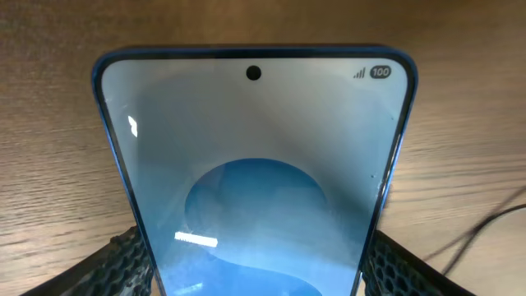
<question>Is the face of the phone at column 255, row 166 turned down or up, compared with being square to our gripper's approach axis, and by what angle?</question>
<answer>Down by 3 degrees</answer>
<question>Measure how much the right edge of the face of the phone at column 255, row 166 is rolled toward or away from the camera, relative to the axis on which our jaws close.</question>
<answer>Away by 1 degree</answer>
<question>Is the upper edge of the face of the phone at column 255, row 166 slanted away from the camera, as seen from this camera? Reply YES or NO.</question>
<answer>NO</answer>
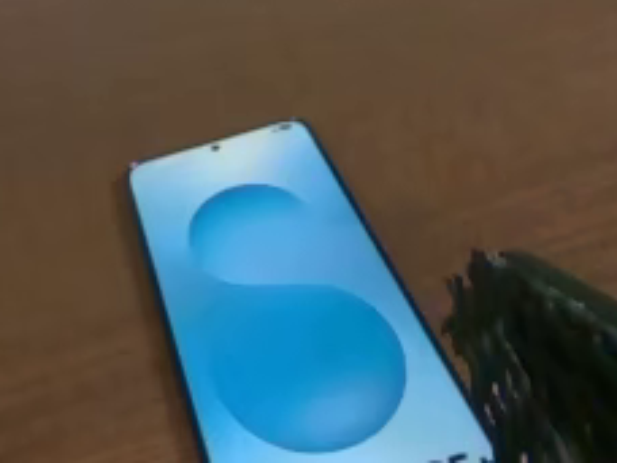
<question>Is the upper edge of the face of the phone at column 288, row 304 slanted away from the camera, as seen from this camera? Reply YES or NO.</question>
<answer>YES</answer>
